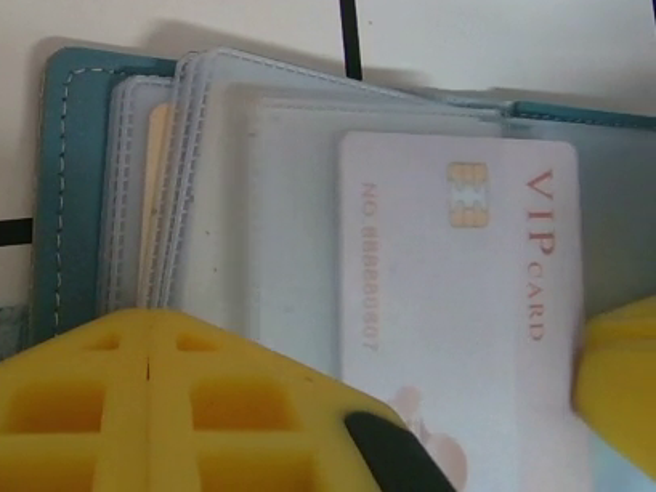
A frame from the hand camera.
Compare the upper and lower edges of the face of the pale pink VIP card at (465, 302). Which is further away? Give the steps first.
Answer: Normal (right, down, forward): x=0.55, y=0.09, z=-0.83
Result: the lower edge
